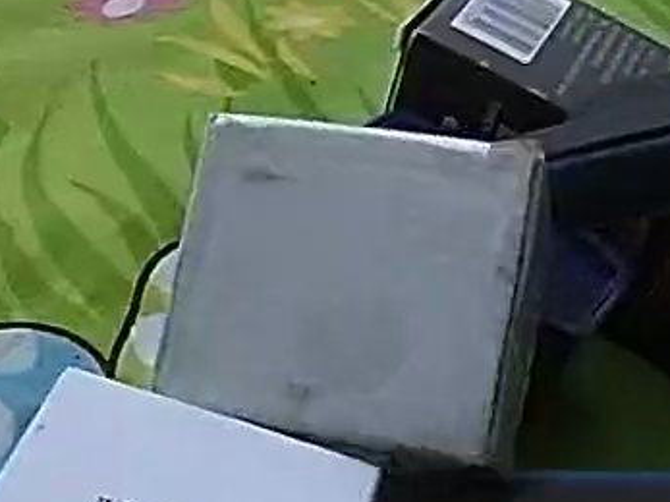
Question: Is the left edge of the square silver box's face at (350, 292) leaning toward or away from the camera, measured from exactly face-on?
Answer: away

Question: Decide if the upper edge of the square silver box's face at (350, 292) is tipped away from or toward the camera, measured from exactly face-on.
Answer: away

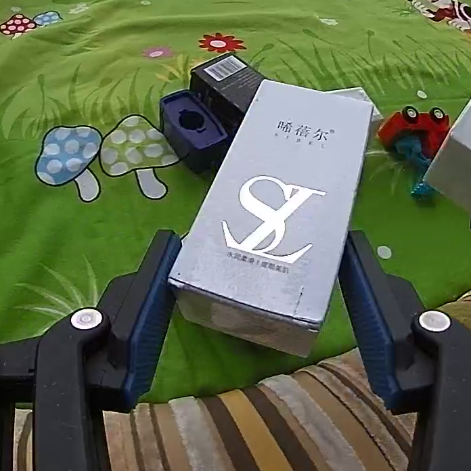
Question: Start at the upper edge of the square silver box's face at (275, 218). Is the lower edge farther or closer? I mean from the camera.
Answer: closer

